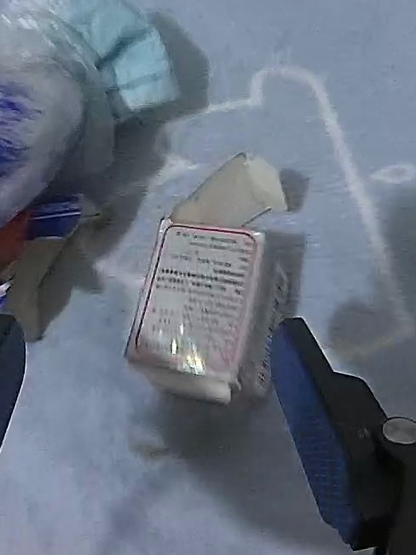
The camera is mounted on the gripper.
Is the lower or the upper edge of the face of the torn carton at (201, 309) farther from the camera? The upper edge
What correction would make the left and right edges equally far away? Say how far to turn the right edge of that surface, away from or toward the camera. Turn it 11° away from the camera
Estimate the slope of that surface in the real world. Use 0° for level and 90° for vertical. 4°
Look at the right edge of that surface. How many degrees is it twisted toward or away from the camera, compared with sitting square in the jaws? 17° toward the camera
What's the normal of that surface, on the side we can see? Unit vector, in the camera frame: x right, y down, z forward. [-0.18, -0.29, -0.94]
